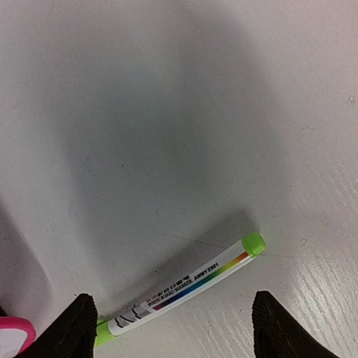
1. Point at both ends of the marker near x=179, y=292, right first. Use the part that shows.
x=263, y=239 and x=91, y=337
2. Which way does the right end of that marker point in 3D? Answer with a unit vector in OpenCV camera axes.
[0.74, -0.60, -0.29]
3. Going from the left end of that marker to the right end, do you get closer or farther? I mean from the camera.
closer
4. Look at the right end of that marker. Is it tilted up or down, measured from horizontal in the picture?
up
